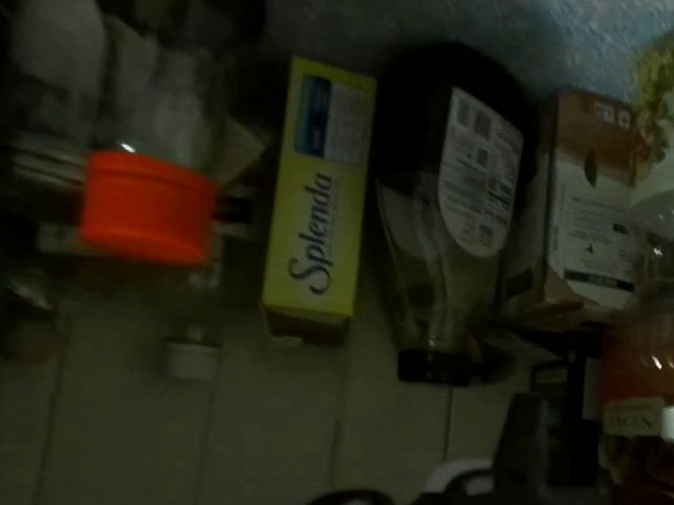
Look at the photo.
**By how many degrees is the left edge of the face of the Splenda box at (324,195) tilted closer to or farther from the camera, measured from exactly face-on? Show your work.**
Normal (right, down, forward): [0.14, -0.21, -0.97]
Result: Closer by 8°.

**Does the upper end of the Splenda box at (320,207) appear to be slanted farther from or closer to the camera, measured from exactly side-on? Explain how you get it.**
Ends: upper (337,66); lower (304,342)
Axis, lower to upper (right, down, forward): [0.12, -0.97, 0.22]
Result: Farther.

